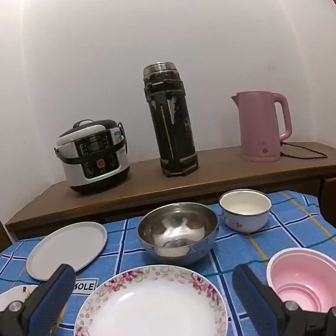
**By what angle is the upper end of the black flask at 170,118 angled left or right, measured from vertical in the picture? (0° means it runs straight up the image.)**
Left by 12°

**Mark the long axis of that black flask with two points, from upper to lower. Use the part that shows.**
157,62 and 182,175

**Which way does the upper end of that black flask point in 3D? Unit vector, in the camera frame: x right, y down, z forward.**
(-0.19, -0.95, -0.24)

